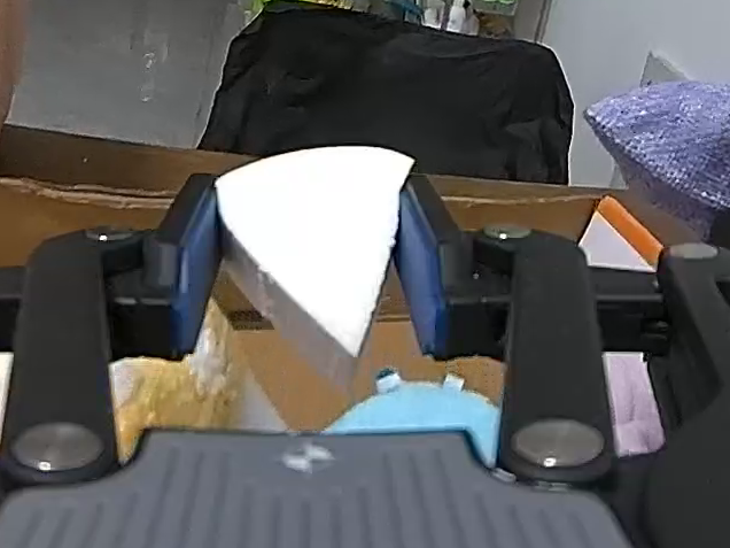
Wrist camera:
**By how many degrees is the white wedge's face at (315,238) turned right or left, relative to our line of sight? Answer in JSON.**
{"direction": "left", "degrees": 6}

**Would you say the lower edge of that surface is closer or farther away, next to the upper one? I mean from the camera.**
closer

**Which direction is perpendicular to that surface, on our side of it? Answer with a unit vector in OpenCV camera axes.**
[-0.04, -0.67, -0.74]

